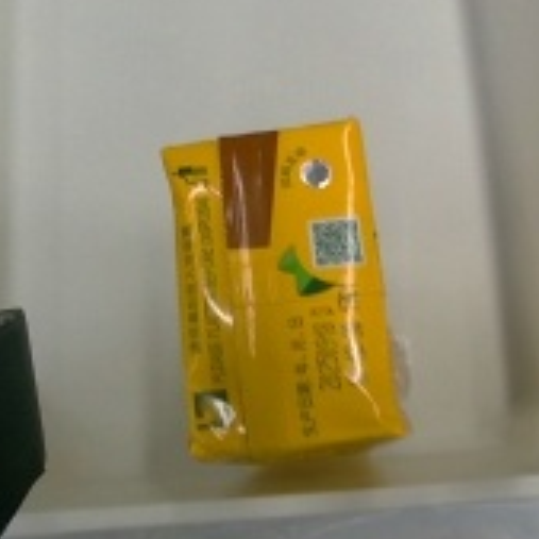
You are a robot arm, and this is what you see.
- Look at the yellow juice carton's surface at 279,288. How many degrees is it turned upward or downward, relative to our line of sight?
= Up by 14 degrees
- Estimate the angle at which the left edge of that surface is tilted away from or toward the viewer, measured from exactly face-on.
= Away by 7 degrees
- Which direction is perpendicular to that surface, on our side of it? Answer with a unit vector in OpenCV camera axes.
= x=-0.14, y=-0.26, z=-0.96
